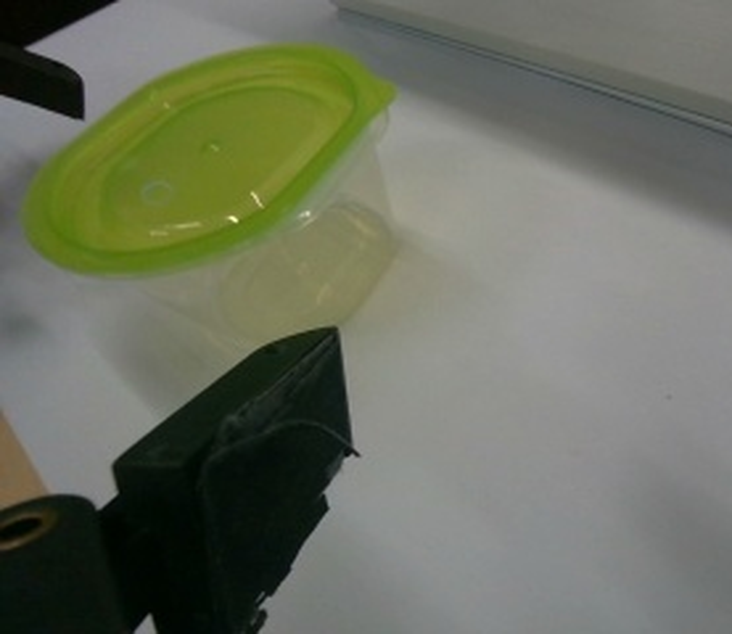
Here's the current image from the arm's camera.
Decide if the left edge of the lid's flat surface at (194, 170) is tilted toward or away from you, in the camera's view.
Away from me
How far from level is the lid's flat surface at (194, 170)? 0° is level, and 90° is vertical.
2 degrees
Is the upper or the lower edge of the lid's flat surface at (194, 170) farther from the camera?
The upper edge
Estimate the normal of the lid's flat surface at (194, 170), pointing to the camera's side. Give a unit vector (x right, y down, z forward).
[-0.41, -0.55, -0.73]
